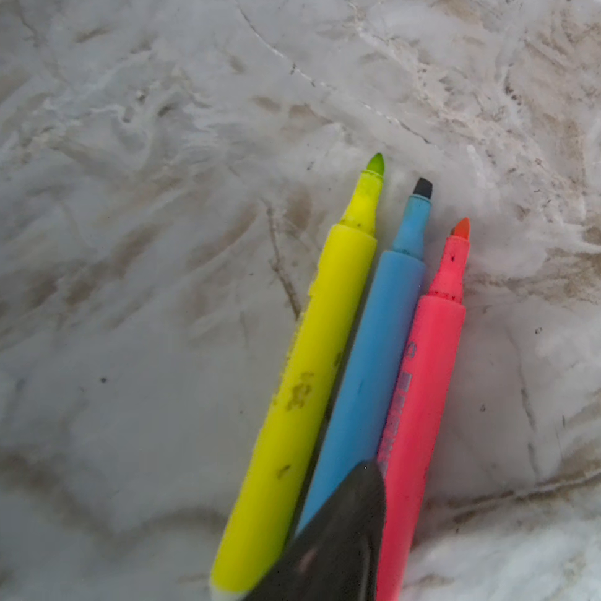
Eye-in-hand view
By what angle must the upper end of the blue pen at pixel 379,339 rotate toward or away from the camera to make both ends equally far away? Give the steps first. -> Ends: upper 428,180; lower 318,535
Axis, lower to upper (right, down, forward): x=0.32, y=-0.95, z=0.06
Result: Turn it toward the camera by 2°
